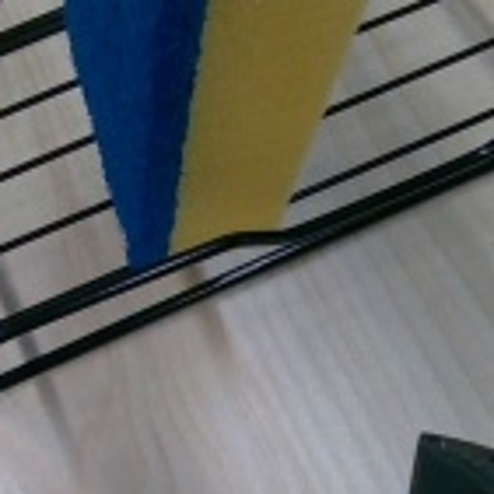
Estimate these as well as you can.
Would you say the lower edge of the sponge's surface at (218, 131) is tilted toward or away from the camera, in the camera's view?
away from the camera
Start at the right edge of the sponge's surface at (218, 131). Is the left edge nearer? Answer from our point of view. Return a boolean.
true
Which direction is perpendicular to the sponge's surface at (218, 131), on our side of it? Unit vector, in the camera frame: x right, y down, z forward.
(0.27, 0.83, -0.49)
